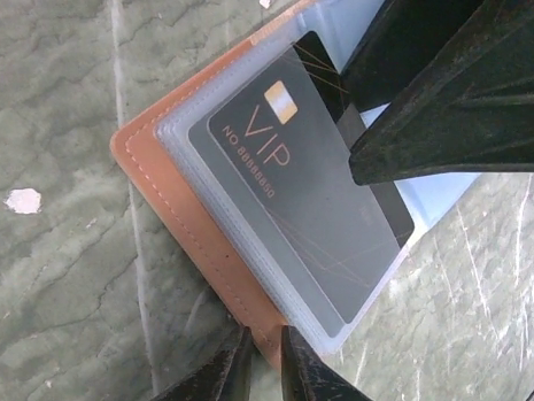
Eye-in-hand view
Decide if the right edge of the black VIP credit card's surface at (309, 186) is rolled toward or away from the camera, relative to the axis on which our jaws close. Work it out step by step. Normal (right, down, forward): x=0.57, y=-0.05, z=-0.82
Line between the fingertips: x=1.00, y=-0.01, z=-0.02
Result: Away.
